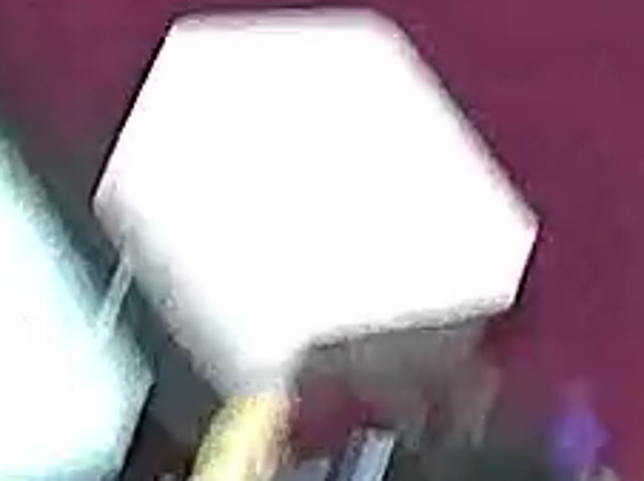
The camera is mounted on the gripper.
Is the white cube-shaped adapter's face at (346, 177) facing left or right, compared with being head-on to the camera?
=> right
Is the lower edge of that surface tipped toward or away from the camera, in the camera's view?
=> toward
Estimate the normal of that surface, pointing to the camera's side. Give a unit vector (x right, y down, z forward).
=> (0.42, -0.64, -0.64)
